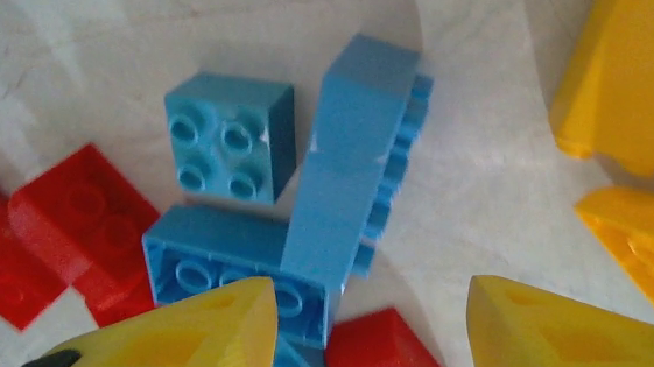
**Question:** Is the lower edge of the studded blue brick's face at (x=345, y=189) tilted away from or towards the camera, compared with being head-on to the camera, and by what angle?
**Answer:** away by 35 deg

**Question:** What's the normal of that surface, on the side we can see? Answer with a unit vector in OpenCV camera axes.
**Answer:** [-0.29, 0.54, -0.79]

